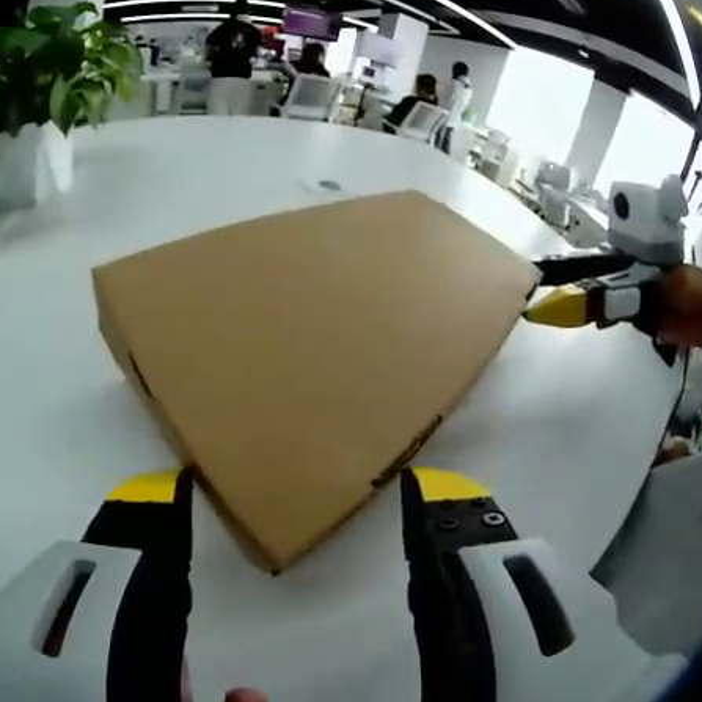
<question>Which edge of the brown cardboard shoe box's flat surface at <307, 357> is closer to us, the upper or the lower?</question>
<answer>The lower edge</answer>
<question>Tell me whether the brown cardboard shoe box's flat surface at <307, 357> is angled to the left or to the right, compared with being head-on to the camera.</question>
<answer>To the right</answer>
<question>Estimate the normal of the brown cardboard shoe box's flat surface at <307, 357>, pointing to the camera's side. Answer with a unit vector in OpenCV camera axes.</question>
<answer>x=0.28, y=-0.62, z=-0.73</answer>
